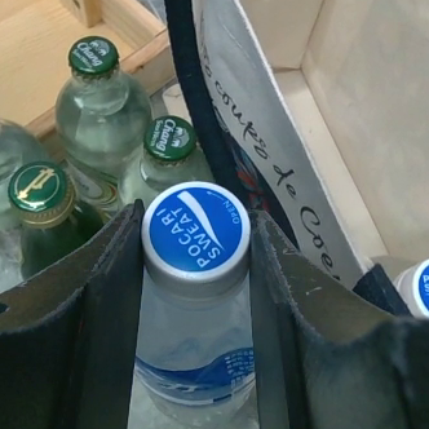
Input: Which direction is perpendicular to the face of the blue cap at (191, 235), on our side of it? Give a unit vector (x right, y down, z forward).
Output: (0.00, -0.46, -0.89)
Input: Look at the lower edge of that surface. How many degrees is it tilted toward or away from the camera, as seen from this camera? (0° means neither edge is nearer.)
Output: toward the camera by 25 degrees
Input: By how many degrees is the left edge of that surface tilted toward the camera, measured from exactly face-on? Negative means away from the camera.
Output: -2
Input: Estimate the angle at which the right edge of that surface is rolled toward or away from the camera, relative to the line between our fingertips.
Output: away from the camera by 1 degree
